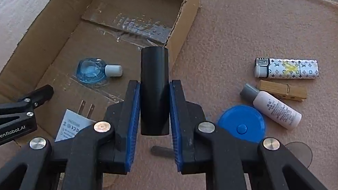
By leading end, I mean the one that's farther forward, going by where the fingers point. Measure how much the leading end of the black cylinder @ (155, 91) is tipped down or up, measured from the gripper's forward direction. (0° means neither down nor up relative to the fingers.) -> up by 59°
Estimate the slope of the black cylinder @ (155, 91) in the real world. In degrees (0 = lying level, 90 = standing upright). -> 18°
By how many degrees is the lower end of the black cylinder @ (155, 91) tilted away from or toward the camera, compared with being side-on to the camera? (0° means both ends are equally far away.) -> 0°
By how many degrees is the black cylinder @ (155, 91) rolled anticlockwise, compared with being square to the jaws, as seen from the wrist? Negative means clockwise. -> 1
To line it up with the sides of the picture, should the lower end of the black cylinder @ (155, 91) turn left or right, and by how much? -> turn it left by 1°
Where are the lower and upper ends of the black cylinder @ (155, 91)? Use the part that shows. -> (155, 135) and (154, 46)
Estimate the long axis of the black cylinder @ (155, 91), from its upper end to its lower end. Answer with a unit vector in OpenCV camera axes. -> (0.03, 1.00, 0.02)
